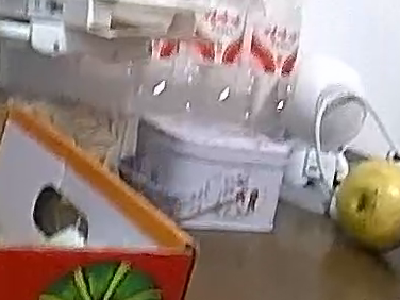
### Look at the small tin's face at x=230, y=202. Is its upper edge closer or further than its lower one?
closer

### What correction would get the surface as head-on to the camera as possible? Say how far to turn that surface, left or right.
turn it left by 39 degrees

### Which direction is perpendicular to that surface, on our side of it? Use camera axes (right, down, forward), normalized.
[0.58, 0.19, -0.79]

